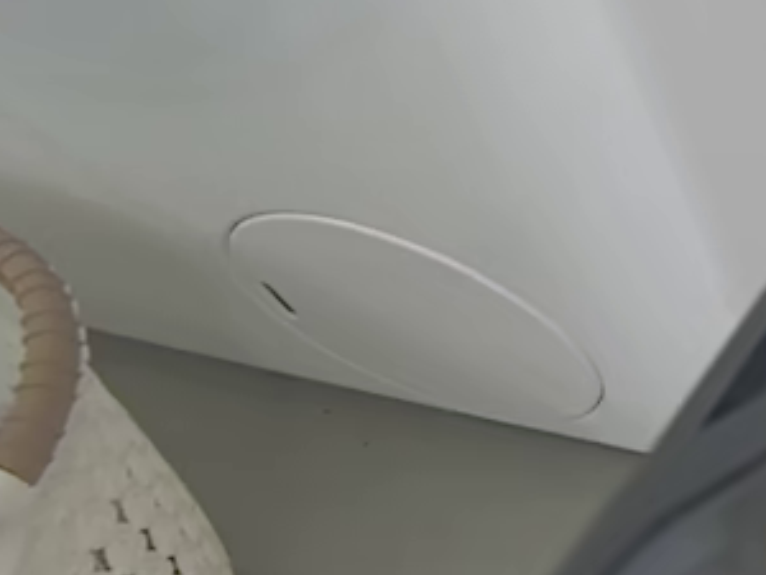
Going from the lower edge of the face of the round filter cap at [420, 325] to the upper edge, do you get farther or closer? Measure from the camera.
closer

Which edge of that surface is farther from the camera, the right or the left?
left

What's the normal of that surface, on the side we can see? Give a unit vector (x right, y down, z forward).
x=-0.47, y=0.81, z=-0.35

